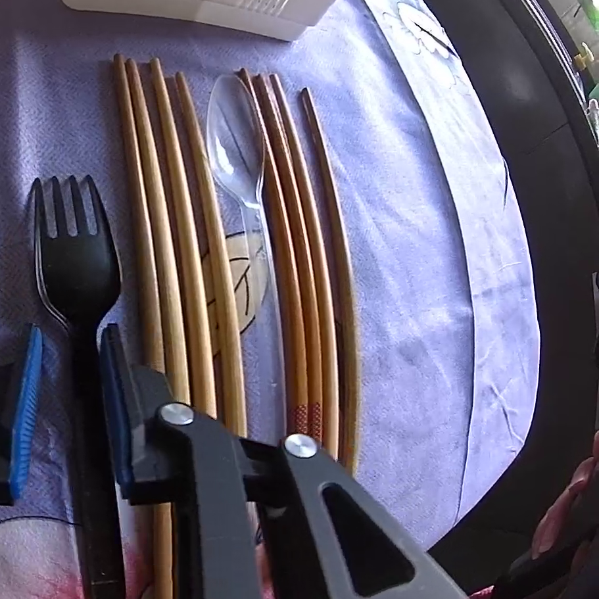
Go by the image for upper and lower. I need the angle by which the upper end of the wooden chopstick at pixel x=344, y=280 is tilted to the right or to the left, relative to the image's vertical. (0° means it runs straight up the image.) left by 6 degrees
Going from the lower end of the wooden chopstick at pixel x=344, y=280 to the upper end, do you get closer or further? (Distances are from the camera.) further
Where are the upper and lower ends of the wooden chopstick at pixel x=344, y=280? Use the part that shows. x=303, y=89 and x=344, y=475
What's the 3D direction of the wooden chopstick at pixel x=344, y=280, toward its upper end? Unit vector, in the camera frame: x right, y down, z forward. (-0.10, -0.99, 0.09)
